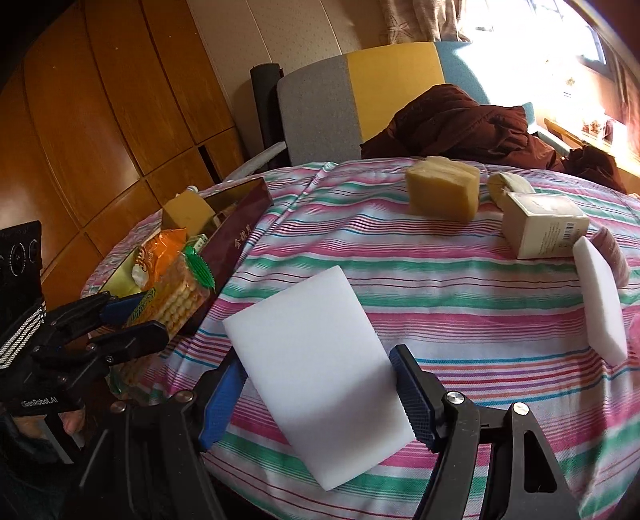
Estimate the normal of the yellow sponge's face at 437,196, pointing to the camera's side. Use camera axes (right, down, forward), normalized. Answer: (-0.52, 0.67, -0.53)
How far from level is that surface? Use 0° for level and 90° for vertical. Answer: 86 degrees.
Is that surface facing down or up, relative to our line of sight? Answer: Down.
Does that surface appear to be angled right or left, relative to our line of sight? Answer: Left.
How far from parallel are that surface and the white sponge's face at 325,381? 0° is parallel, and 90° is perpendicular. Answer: 77 degrees.
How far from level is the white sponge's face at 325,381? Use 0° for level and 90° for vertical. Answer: 38 degrees.
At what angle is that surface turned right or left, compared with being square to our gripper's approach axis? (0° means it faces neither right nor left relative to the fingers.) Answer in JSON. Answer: {"direction": "right", "degrees": 5}
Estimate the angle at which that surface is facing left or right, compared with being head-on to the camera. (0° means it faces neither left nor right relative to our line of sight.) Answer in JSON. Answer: {"direction": "right", "degrees": 6}
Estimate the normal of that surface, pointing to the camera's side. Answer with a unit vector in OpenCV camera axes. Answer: (0.08, -0.33, -0.94)
